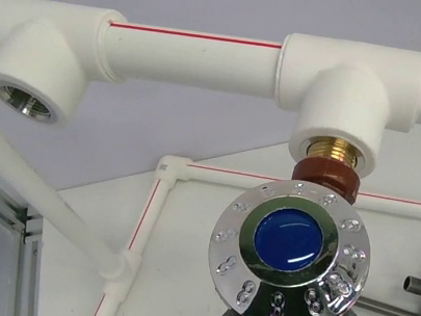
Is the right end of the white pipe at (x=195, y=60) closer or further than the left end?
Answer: Closer
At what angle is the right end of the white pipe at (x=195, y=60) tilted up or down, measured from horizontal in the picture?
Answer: 8° down
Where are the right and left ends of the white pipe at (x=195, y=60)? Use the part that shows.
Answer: (x=277, y=73) and (x=104, y=47)
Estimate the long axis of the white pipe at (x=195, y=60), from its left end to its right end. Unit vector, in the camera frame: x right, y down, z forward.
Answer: x=0.90, y=0.16, z=-0.41
